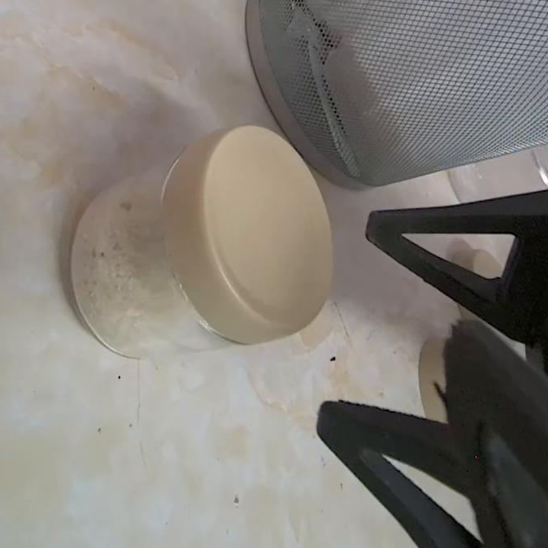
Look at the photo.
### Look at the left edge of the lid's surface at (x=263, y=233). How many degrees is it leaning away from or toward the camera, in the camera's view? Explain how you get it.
Normal (right, down, forward): x=0.74, y=-0.14, z=-0.66
Result: toward the camera by 48°

